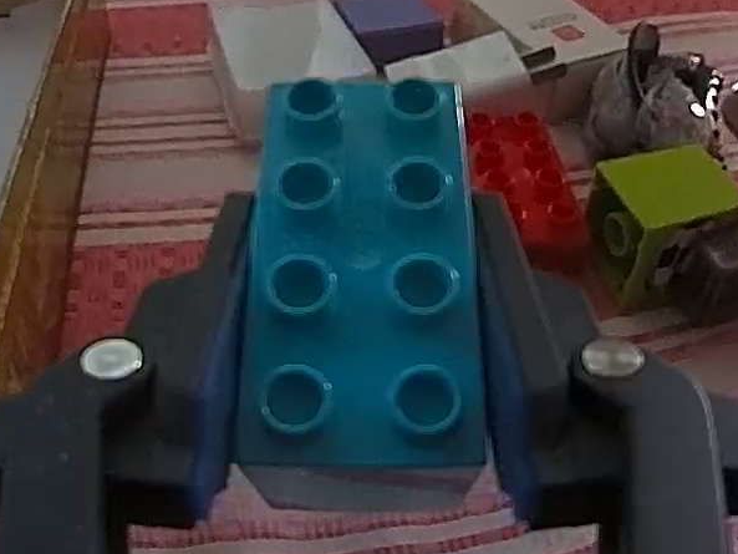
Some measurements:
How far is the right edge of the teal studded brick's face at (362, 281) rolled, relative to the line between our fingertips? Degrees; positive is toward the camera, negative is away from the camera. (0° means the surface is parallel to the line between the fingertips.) 1
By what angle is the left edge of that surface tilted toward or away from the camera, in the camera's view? Away by 1 degree.
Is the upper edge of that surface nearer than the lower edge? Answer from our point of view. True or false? False.
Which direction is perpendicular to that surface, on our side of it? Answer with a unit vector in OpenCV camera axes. (0.00, -0.43, -0.90)
